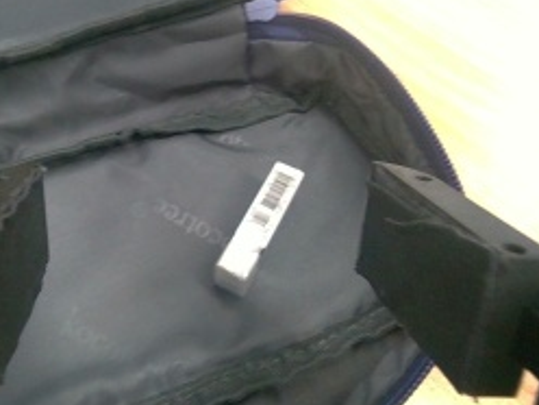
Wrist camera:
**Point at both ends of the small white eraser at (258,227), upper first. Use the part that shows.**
(291,166) and (225,289)

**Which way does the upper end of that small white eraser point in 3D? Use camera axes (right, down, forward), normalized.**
[0.42, -0.79, 0.44]

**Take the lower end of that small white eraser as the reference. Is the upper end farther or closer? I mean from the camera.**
farther

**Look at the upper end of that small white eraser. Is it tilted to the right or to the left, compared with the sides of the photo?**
right

